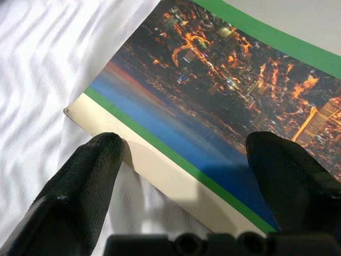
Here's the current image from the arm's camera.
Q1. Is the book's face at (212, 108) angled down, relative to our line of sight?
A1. no

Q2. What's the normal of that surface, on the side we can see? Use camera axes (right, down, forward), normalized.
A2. (-0.07, -0.27, -0.96)

